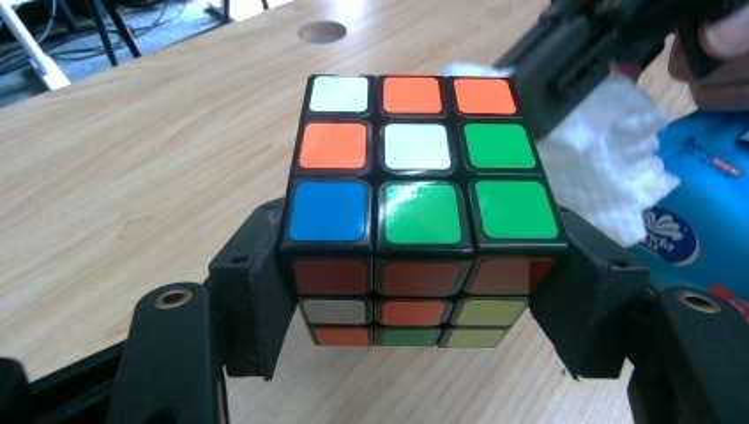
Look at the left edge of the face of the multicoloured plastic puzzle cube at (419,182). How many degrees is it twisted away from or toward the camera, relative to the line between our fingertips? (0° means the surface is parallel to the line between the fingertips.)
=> 1 degree toward the camera.
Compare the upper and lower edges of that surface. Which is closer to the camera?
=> The lower edge.
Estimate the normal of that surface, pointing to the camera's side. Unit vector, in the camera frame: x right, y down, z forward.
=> [0.02, -0.59, -0.81]
